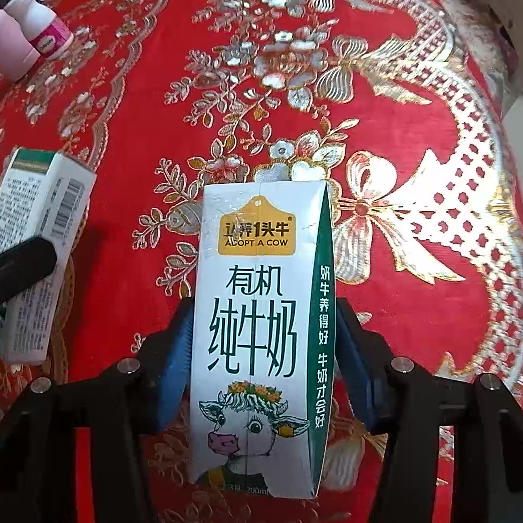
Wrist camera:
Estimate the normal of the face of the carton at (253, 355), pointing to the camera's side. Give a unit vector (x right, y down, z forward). x=-0.16, y=-0.25, z=-0.95
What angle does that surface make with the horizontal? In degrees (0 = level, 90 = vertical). 3 degrees
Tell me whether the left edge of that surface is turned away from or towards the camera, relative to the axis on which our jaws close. away from the camera
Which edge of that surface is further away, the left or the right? the left edge
